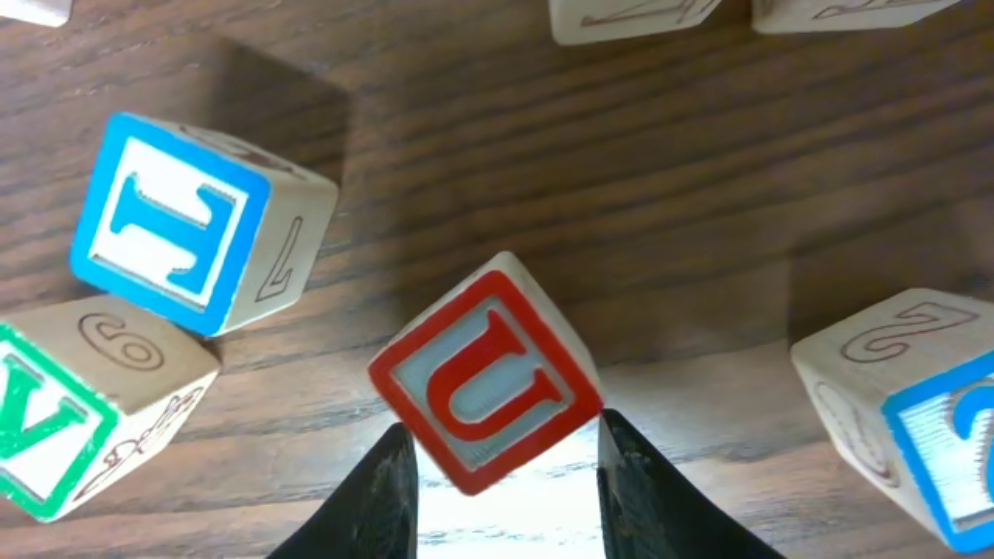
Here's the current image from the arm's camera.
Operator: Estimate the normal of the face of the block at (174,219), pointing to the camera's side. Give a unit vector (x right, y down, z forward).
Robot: [-0.06, 0.12, -0.99]
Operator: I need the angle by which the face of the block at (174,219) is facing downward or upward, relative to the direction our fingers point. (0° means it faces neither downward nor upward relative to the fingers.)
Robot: 18° up
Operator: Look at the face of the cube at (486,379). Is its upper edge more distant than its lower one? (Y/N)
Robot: N
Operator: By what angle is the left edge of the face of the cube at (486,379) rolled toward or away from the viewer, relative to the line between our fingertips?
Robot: 5° away
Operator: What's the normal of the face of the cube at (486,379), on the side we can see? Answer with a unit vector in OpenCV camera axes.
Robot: [-0.09, 0.13, -0.99]
